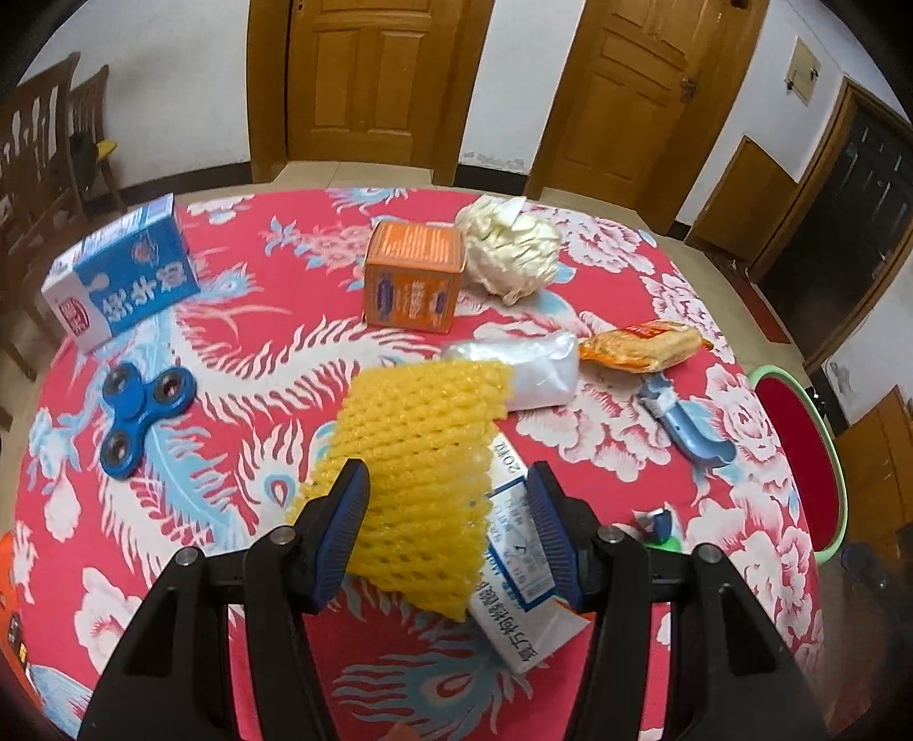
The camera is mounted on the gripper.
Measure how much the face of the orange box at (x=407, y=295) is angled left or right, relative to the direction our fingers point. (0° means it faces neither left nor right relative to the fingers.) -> right by 1 degree
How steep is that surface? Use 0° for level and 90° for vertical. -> 86 degrees
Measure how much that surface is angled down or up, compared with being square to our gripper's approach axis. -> down by 36 degrees
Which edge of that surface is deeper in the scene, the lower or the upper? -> lower
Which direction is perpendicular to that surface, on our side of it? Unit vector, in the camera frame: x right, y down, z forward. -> (0.02, 0.77, -0.64)
